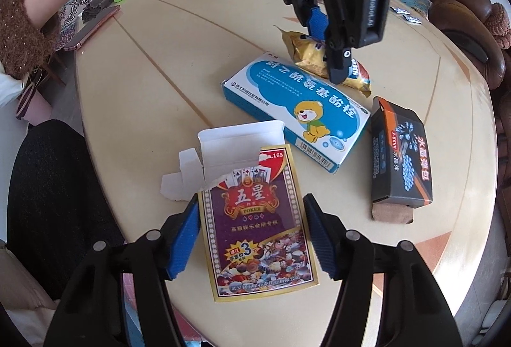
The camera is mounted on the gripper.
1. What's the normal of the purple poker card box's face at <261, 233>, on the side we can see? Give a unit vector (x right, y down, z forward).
[0.01, -0.29, -0.96]
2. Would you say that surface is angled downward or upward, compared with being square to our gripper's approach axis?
Up.
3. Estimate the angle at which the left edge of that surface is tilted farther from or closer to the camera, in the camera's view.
Closer by 2 degrees.
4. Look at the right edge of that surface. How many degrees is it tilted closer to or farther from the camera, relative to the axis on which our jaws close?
Closer by 1 degree.
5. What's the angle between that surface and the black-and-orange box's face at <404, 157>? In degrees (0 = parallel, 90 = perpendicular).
1 degree.
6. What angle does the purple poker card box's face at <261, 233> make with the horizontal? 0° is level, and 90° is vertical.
1 degree.
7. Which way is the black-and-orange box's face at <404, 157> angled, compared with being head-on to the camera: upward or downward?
Up.
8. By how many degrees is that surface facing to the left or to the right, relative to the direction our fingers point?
Left by 2 degrees.
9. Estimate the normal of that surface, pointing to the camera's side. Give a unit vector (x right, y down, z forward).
[-0.01, -0.27, -0.96]
